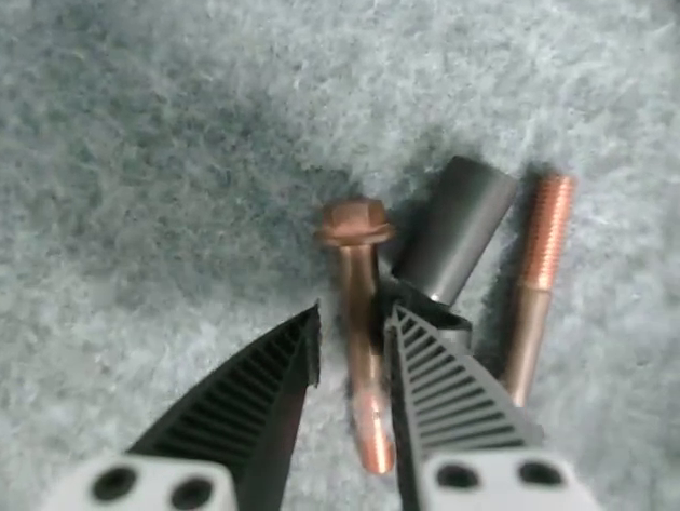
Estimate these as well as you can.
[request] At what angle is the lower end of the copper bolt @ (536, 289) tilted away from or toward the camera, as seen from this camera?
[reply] away by 2°
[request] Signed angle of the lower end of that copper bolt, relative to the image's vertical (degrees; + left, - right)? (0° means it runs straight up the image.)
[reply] 11
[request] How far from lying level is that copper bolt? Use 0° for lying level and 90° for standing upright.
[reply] 4°
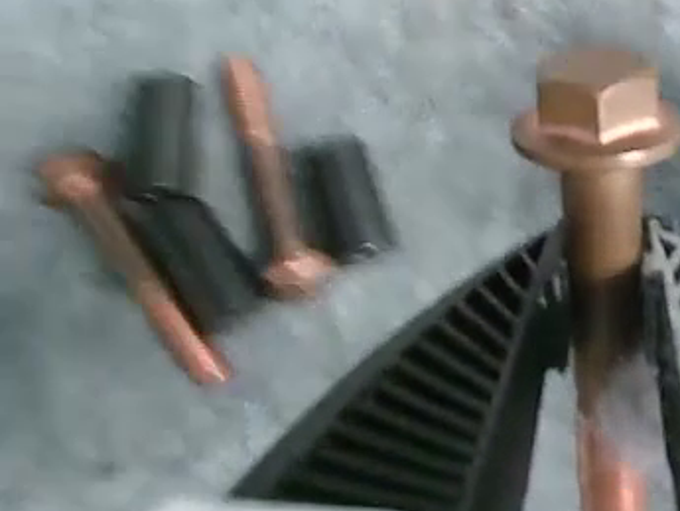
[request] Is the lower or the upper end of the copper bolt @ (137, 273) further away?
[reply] upper
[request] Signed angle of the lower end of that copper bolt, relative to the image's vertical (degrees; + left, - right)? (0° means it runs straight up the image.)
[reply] -34
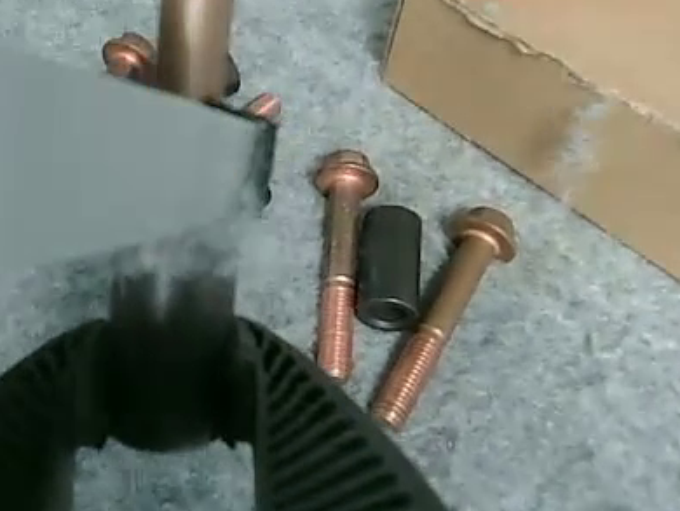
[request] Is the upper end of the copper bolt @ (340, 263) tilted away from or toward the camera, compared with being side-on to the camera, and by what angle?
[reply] away by 29°
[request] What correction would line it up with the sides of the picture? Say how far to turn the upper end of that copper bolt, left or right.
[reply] turn it left by 4°
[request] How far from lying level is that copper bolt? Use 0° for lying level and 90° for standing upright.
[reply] 4°
